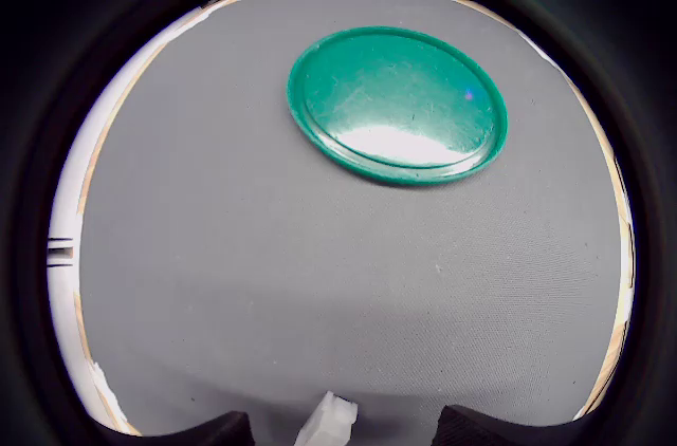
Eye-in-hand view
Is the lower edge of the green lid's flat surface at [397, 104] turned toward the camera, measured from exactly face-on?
Yes

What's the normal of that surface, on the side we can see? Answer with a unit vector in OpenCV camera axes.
[-0.08, -0.13, -0.99]

